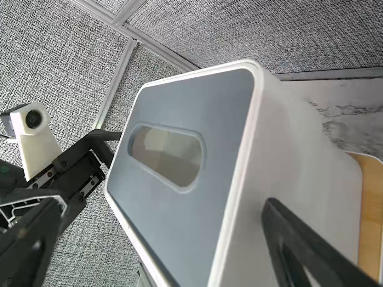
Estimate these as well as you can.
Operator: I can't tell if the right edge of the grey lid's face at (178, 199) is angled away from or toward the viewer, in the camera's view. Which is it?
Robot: toward
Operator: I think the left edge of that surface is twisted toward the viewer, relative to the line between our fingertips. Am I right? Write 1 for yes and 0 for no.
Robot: 0
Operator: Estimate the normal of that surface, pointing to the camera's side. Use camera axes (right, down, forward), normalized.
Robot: [-0.75, -0.29, -0.59]
